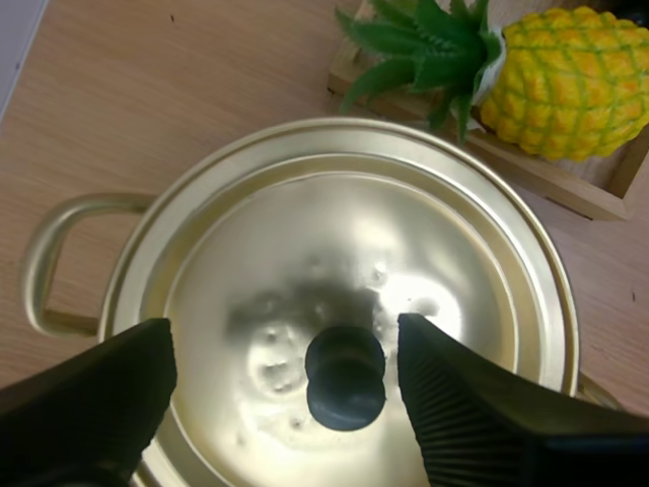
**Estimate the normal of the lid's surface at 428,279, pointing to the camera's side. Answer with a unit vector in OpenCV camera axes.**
(0.03, 0.09, -1.00)

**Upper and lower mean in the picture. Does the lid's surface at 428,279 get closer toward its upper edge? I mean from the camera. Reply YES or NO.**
YES

